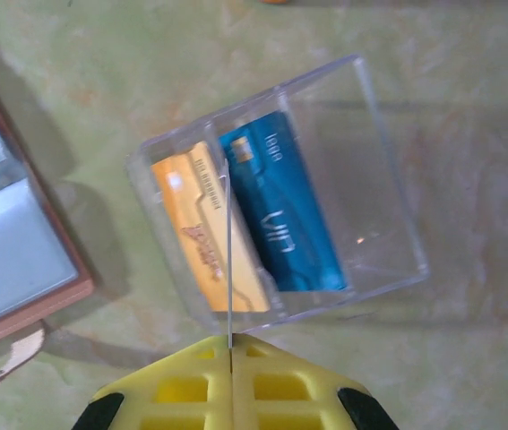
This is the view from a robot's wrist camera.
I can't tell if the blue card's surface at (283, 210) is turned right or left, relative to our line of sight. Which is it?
left
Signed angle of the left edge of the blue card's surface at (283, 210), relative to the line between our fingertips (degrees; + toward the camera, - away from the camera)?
-35
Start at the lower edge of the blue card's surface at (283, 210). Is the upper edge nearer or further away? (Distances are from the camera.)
nearer
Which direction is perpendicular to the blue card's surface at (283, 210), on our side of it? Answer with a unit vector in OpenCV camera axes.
[-0.52, 0.34, -0.79]
